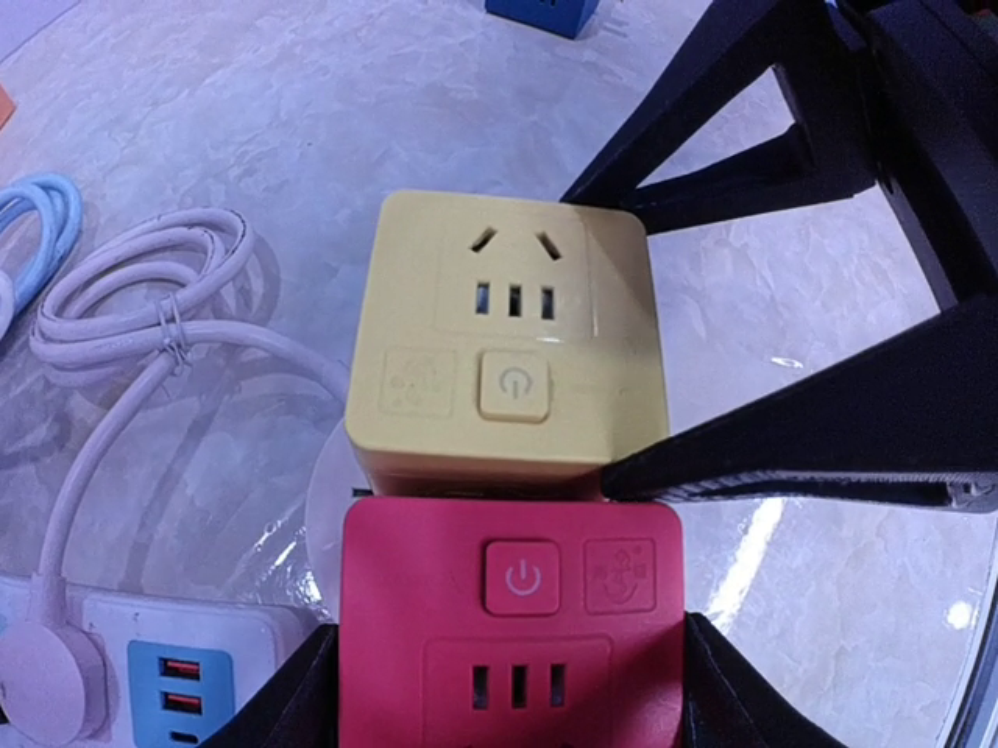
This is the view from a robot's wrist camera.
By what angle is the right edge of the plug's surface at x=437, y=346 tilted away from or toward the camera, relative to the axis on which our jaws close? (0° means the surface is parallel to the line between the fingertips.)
away from the camera by 7°
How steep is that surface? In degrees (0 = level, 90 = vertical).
1°
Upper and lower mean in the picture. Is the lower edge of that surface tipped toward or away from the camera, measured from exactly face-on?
toward the camera
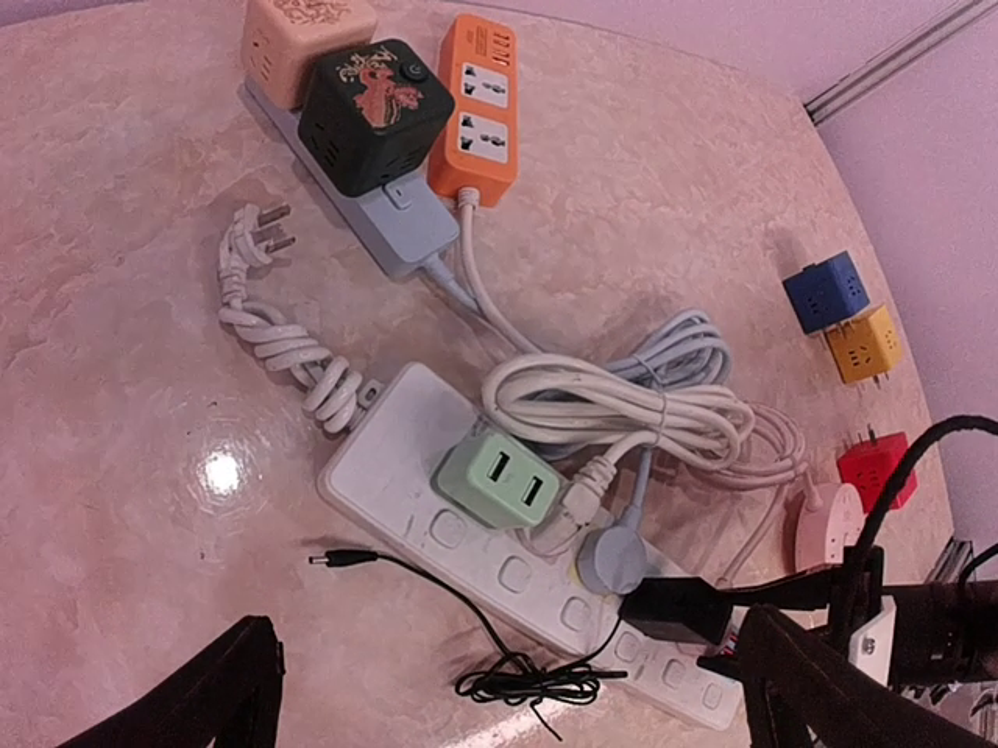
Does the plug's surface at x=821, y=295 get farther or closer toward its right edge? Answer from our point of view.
closer
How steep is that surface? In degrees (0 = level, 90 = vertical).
89°
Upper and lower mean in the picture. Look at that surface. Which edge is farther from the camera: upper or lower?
the lower edge
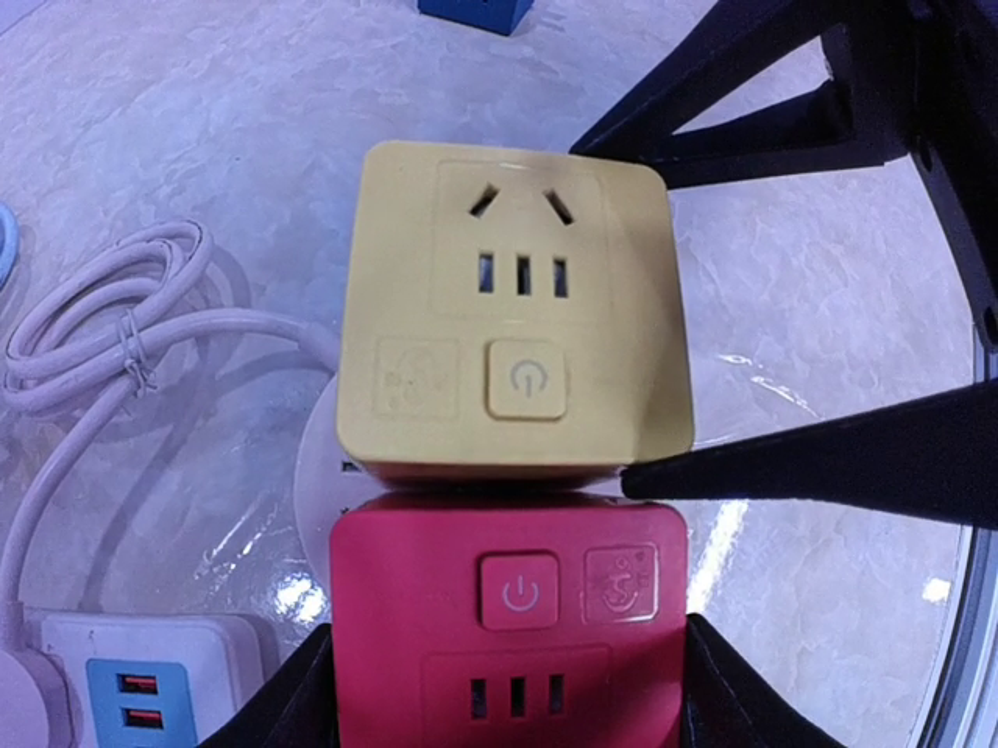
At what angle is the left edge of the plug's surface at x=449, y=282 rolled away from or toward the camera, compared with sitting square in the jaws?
toward the camera by 8°
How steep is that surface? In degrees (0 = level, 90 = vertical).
8°
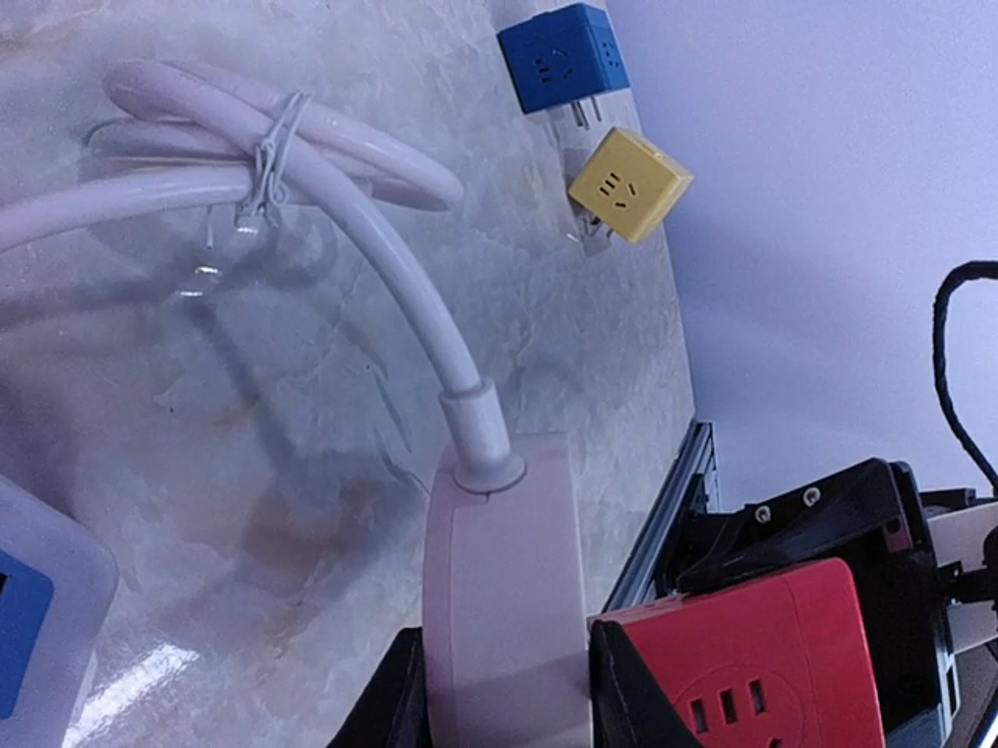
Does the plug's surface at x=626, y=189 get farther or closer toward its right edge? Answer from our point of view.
closer
